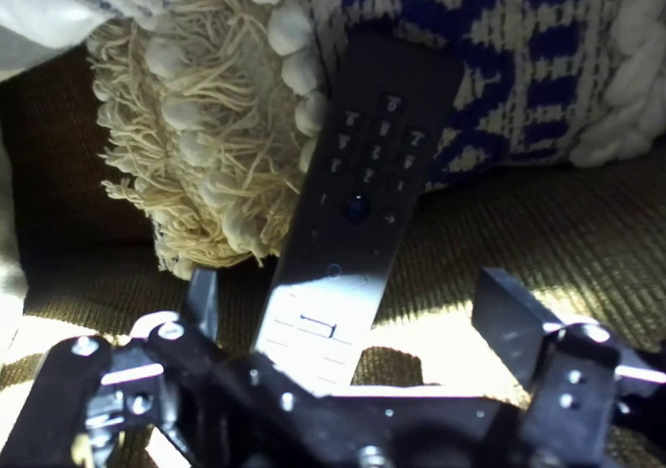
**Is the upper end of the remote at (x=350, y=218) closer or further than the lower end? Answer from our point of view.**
Closer.

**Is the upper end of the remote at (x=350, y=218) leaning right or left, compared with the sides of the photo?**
Right.

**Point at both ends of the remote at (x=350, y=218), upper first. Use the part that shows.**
(x=413, y=39) and (x=291, y=384)

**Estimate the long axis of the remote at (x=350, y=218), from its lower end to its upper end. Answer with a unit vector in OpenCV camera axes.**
[0.32, -0.93, -0.16]

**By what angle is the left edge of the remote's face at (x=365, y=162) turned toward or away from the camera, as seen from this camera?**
5° toward.

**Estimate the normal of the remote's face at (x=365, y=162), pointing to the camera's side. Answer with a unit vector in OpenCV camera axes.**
[0.02, 0.15, -0.99]

